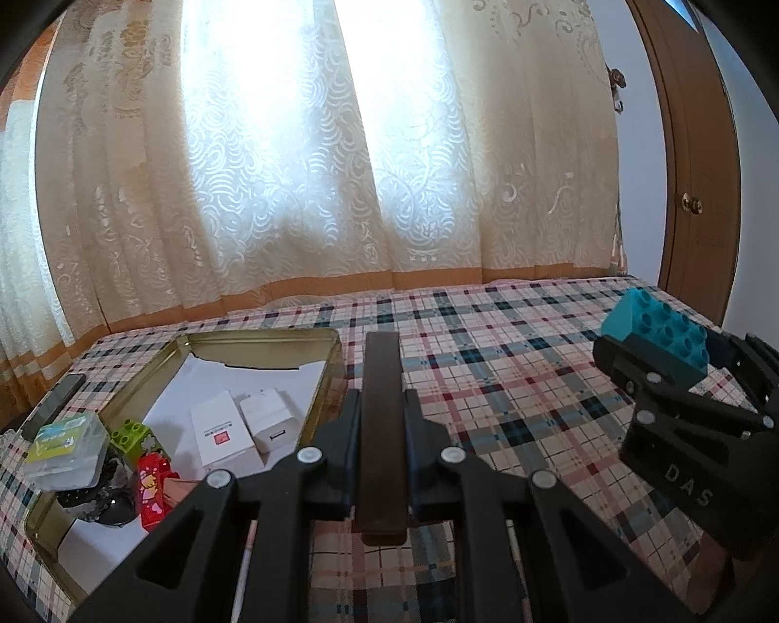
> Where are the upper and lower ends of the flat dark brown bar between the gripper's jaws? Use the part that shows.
[384, 331] and [380, 546]
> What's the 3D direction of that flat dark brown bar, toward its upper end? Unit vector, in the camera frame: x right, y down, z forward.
[-0.01, -0.56, 0.83]
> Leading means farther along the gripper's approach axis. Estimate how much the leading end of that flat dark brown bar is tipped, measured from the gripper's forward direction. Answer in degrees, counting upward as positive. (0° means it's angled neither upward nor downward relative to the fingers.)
21
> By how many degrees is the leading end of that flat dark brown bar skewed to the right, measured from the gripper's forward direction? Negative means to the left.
2
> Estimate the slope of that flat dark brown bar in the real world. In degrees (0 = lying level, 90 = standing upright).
9 deg.
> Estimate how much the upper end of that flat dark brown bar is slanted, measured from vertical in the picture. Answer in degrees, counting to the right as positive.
1
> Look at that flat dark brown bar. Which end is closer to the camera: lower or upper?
Lower.
